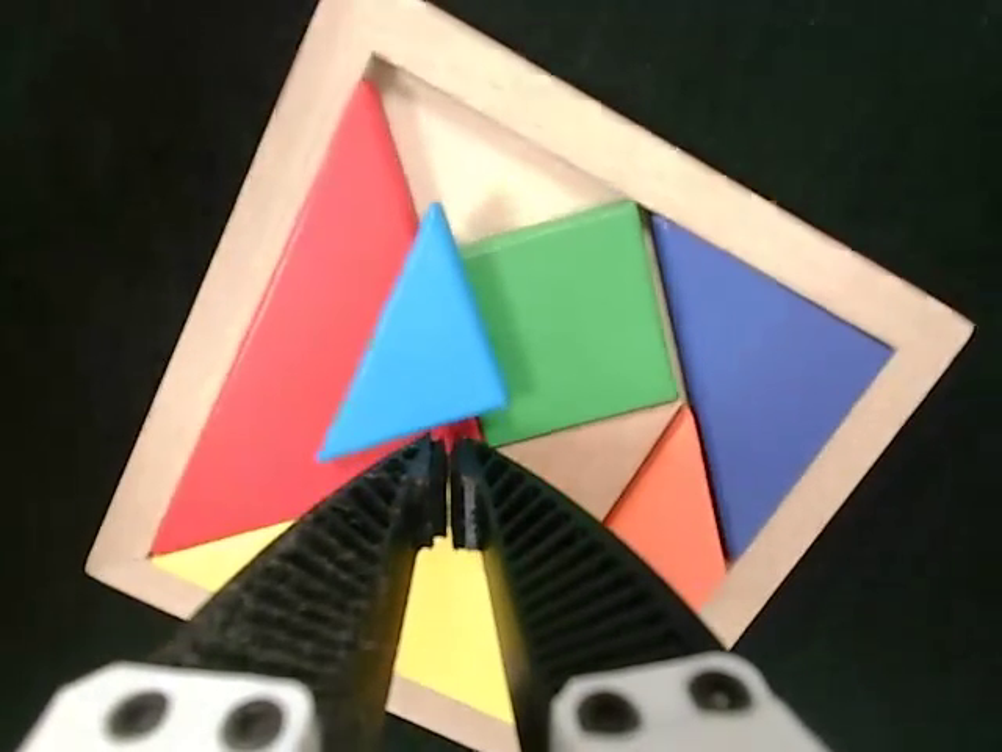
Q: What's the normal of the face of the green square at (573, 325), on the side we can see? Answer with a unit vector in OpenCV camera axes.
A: (-0.01, 0.28, -0.96)
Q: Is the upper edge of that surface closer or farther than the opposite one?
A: closer
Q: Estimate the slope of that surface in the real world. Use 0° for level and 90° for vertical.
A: 2°
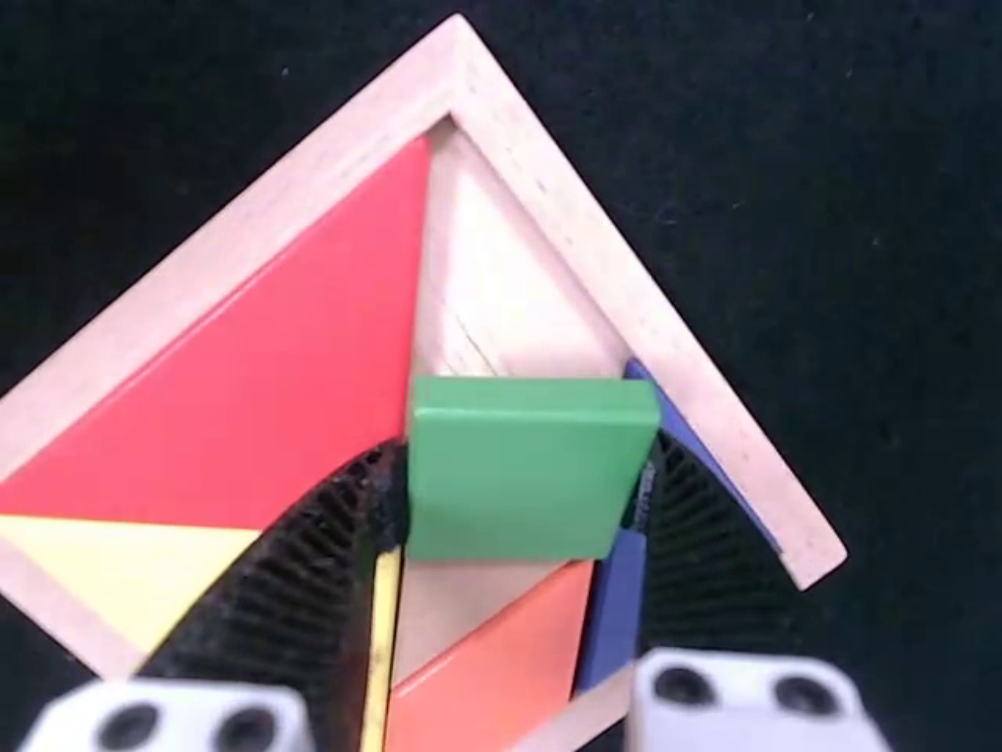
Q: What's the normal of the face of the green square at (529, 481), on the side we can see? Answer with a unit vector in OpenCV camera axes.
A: (0.08, 0.57, -0.82)
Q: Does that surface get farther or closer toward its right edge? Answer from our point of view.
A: farther
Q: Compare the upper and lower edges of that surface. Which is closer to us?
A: the upper edge
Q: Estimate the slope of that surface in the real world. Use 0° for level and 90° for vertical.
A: 20°
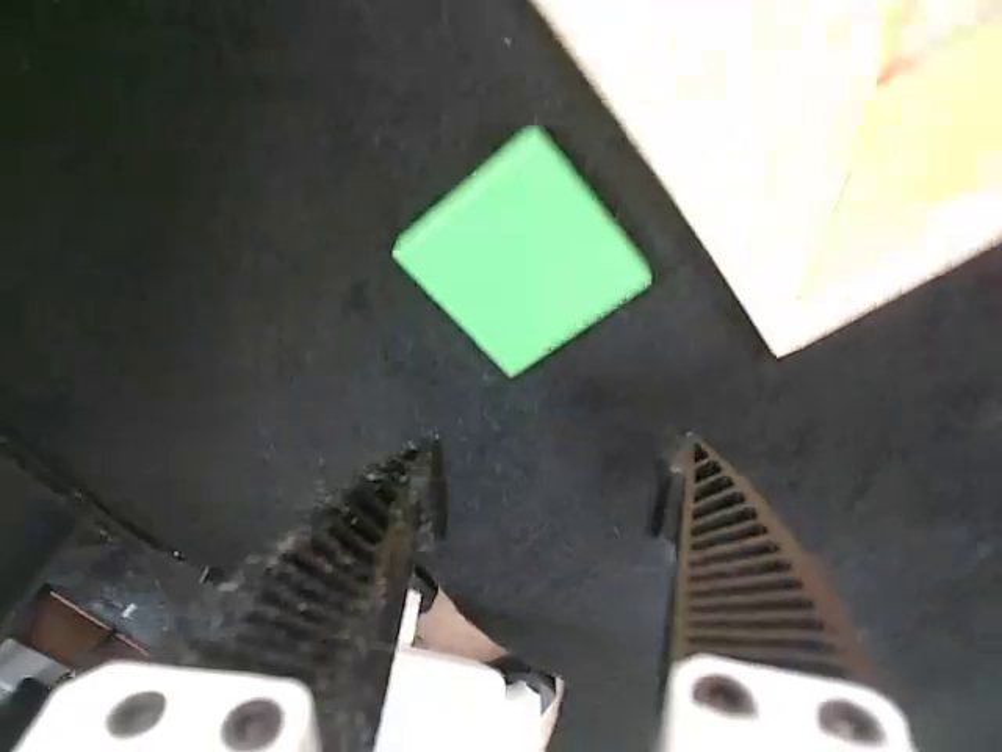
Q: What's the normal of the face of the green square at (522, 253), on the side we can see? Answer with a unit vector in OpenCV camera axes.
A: (0.02, 0.49, -0.87)
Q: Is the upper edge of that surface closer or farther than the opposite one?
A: closer
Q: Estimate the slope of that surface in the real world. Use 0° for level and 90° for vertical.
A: 4°
